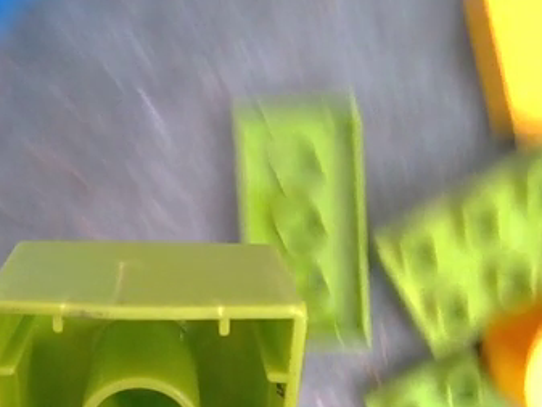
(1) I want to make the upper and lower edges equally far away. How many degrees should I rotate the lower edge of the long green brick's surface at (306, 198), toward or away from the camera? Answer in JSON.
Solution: {"turn": "none", "degrees": 0}
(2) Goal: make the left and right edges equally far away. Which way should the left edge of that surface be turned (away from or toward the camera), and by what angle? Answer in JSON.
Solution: {"turn": "away", "degrees": 7}
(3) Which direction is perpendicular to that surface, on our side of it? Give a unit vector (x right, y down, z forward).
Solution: (0.07, 0.00, -1.00)
